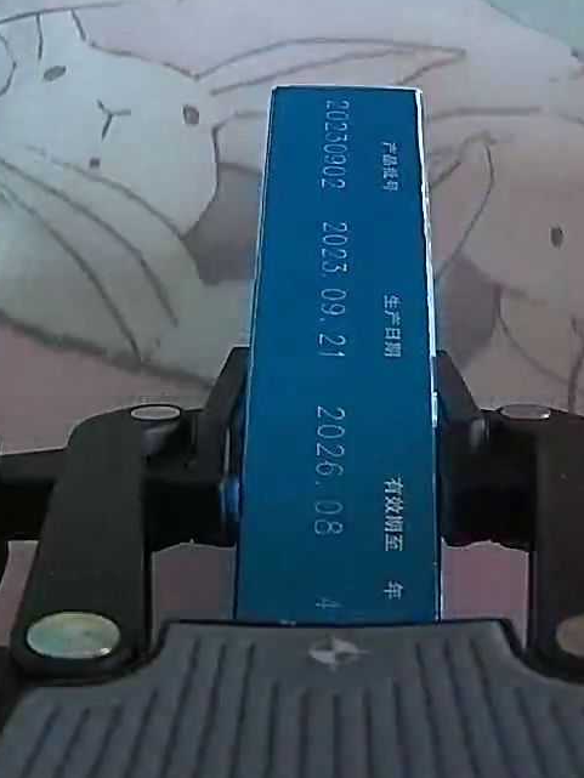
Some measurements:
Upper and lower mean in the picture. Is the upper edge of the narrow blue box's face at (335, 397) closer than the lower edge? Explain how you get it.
Normal (right, down, forward): (-0.02, -0.45, -0.89)
Result: nope
